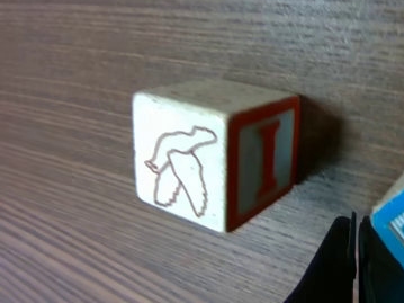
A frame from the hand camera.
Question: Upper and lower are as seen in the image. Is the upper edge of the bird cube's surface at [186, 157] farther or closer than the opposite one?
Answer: closer

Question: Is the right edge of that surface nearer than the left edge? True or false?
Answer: true

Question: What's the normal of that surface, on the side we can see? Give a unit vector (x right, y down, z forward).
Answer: (-0.71, 0.26, -0.65)

